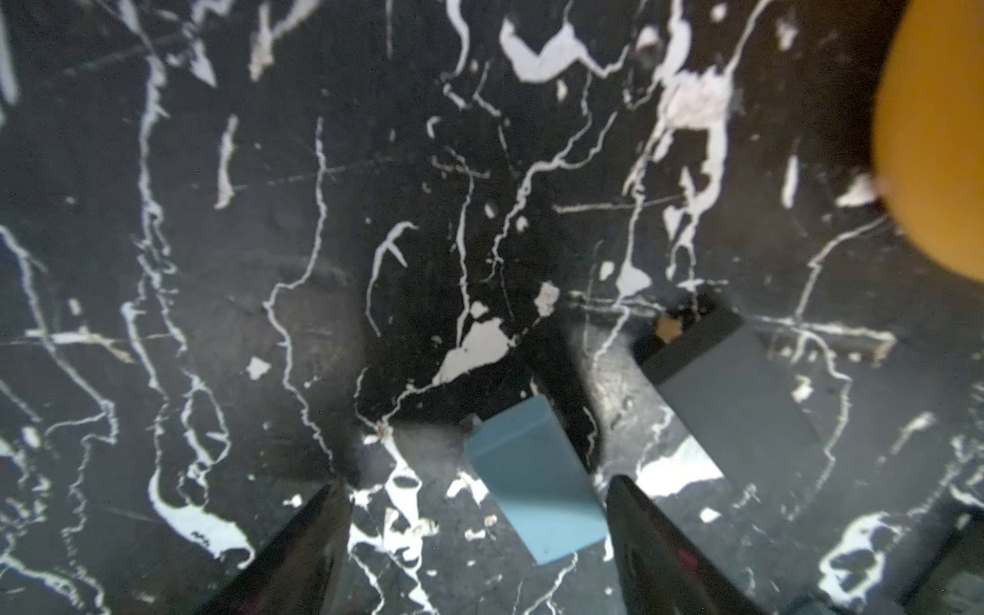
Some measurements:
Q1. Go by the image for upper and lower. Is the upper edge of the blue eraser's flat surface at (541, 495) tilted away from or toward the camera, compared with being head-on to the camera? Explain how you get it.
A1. Normal (right, down, forward): (0.05, 0.36, -0.93)
Result: toward

